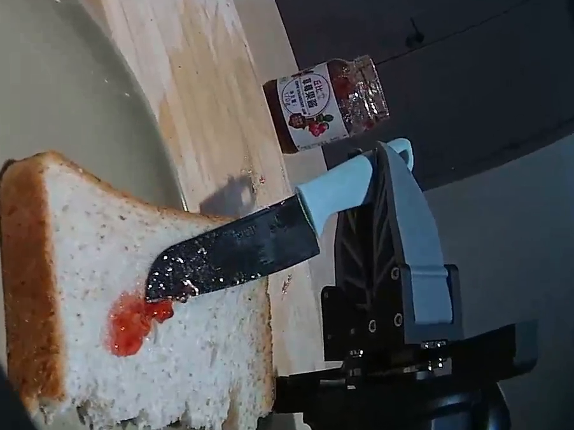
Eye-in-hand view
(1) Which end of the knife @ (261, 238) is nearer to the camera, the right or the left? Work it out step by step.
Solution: Ends: left (145, 298); right (376, 167)
Axis, right to left (right, down, forward): (-0.39, 0.22, -0.89)
Result: left
